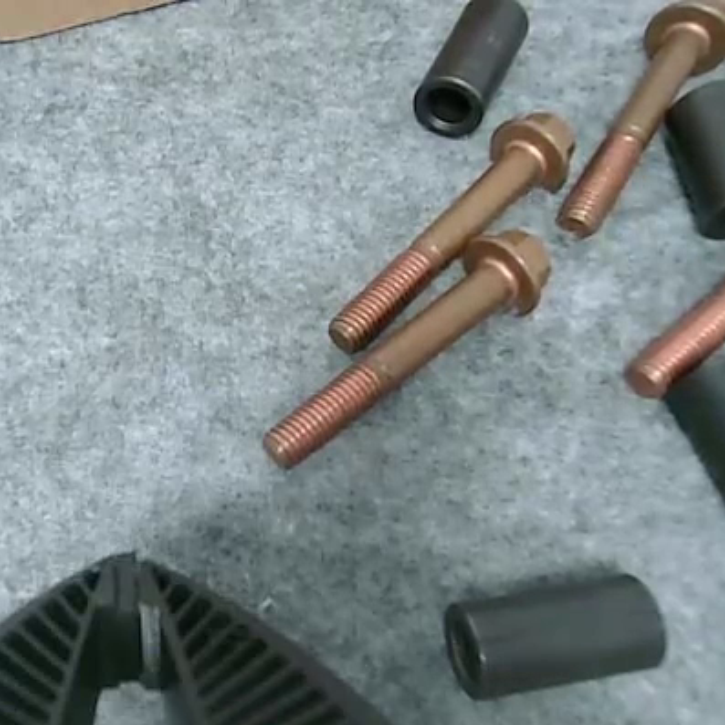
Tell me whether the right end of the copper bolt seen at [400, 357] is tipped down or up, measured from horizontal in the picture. up
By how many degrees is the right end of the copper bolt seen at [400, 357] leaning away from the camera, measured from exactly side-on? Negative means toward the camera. 24
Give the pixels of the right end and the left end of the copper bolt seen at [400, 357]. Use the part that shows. [544, 245] and [271, 457]
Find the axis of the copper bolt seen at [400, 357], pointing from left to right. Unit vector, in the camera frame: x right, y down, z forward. (0.73, -0.57, 0.36)
